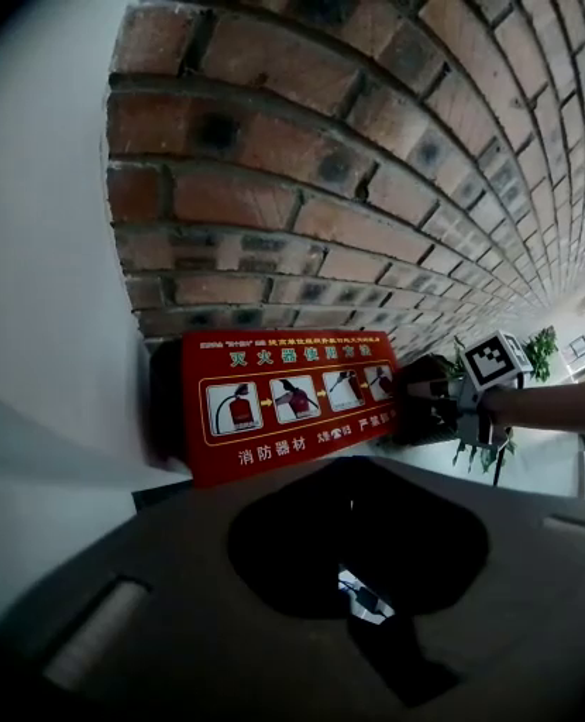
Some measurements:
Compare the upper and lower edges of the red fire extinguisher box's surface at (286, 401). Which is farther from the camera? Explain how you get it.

Normal (right, down, forward): (0.28, -0.43, -0.86)
Result: Upper

